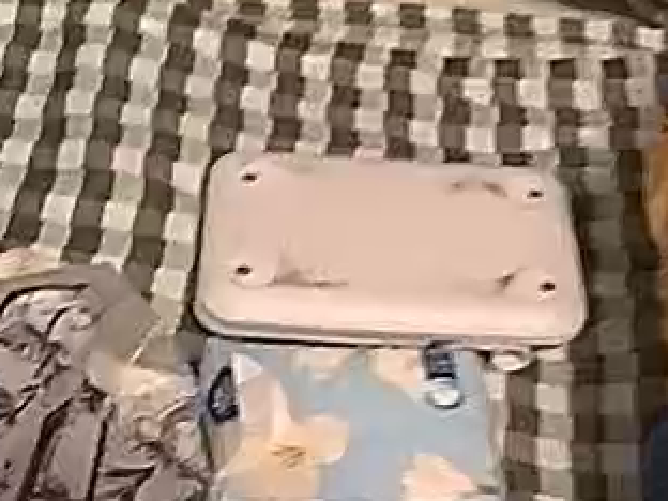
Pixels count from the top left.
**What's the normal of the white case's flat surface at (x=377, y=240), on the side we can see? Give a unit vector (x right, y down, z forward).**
[0.10, -0.64, -0.76]

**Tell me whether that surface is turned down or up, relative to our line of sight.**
Up

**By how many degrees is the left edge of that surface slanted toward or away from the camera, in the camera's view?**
9 degrees toward the camera

